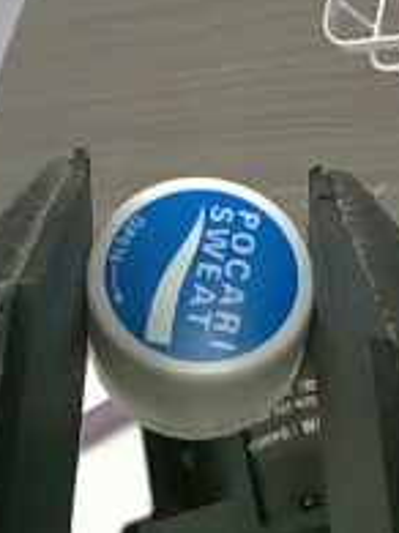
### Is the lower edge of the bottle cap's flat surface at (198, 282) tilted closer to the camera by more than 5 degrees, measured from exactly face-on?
Yes

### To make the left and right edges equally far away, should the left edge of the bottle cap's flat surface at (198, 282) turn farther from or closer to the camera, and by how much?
Turn it 7 degrees farther from the camera

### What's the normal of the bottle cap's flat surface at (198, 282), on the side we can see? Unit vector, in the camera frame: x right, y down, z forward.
x=0.11, y=-0.49, z=-0.87

